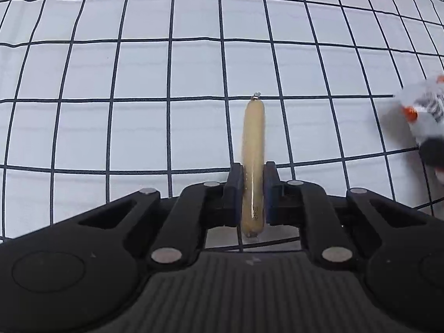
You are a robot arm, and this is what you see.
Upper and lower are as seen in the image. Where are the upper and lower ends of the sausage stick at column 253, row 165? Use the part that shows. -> column 253, row 92 and column 253, row 237
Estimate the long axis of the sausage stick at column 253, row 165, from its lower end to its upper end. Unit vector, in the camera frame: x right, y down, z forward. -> x=0.06, y=-0.85, z=0.53
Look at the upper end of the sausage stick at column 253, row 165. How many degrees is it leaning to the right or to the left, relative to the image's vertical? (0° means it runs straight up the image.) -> 0 degrees
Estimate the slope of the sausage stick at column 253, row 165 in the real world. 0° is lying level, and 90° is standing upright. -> 20 degrees
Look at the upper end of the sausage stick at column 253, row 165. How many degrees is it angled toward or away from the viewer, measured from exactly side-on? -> 35 degrees away
